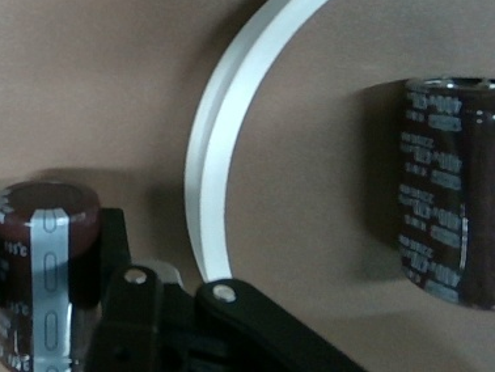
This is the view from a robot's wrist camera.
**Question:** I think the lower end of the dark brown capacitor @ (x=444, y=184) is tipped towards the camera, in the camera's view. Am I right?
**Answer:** no

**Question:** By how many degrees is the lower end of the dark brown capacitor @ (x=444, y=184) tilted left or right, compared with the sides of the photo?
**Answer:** 2° left

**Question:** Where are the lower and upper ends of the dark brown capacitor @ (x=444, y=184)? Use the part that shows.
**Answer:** (x=441, y=299) and (x=448, y=77)

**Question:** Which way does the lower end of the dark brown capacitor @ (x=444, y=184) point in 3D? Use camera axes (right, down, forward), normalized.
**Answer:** (-0.02, 0.94, 0.34)

